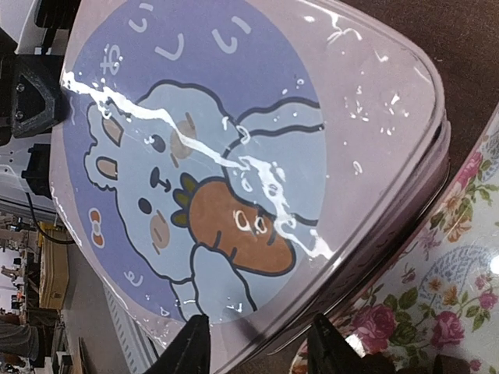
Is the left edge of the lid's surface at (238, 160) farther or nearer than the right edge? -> Farther
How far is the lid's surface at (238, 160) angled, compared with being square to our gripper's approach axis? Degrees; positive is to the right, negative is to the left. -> -24
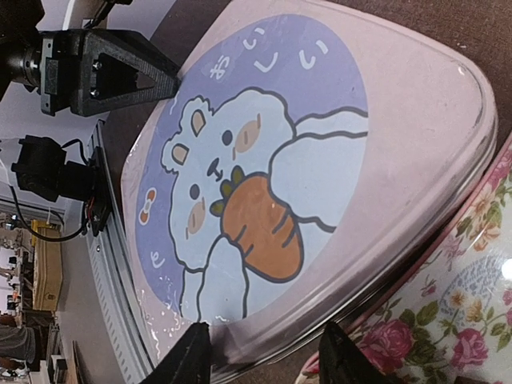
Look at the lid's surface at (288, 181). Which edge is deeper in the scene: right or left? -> Left
